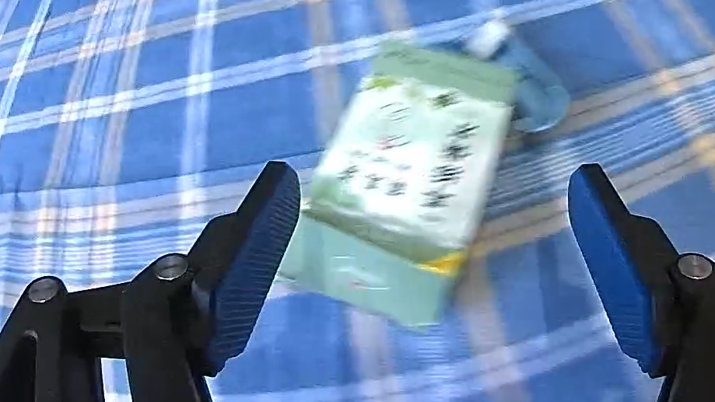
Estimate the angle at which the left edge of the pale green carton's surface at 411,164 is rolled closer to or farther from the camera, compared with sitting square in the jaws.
2 degrees farther from the camera
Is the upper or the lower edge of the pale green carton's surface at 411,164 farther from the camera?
the upper edge
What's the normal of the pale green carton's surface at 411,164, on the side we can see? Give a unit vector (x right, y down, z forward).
x=-0.17, y=-0.39, z=-0.90
